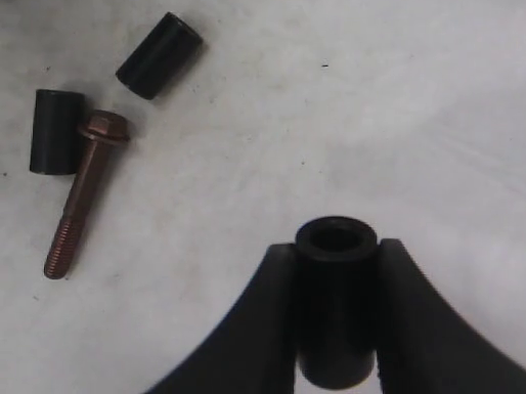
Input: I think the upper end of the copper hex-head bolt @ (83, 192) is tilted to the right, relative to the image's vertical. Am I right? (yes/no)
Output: yes
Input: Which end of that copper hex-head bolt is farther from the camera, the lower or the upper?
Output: the lower end
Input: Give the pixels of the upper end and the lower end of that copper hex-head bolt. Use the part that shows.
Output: (111, 112) and (53, 279)
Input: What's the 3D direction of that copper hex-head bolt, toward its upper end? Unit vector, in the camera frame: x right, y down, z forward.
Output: x=0.36, y=-0.87, z=-0.34
